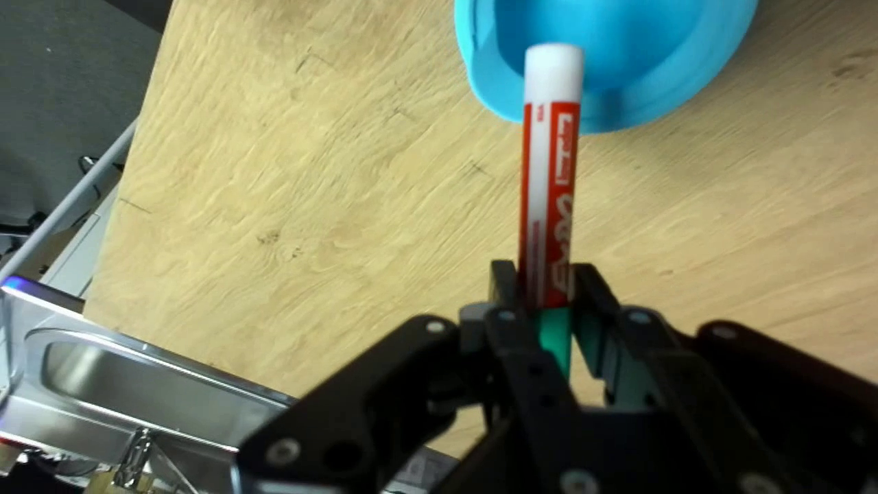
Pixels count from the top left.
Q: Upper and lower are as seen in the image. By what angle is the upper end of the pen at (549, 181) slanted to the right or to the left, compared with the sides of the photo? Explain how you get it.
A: Ends: upper (554, 44); lower (544, 309)
Result: Right by 2°
